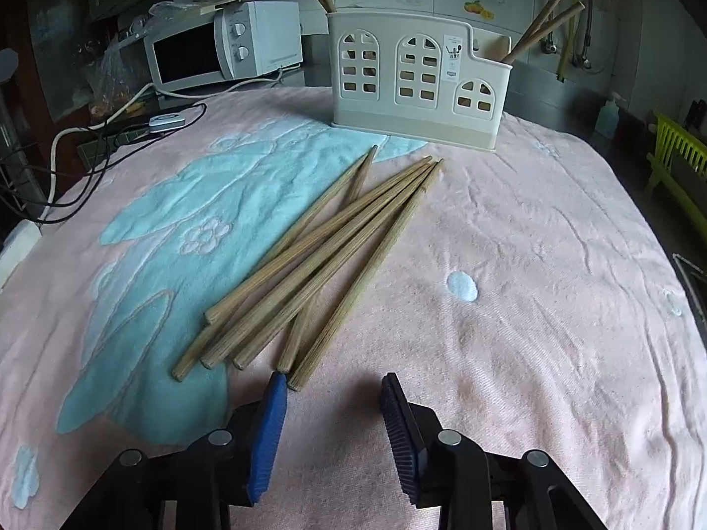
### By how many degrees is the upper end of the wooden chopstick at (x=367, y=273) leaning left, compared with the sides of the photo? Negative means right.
-33

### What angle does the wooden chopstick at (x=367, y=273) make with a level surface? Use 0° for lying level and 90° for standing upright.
1°.

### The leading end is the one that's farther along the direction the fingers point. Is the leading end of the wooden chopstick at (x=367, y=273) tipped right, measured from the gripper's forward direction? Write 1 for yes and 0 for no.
1

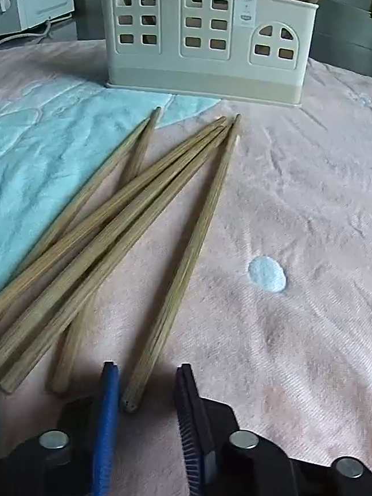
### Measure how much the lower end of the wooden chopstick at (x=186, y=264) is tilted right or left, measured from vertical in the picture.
21° left.

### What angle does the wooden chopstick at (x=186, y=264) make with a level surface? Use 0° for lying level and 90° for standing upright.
1°.

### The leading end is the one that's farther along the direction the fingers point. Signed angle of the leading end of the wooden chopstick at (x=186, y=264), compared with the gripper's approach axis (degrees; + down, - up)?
-39

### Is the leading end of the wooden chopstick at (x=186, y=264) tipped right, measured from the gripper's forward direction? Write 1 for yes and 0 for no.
1

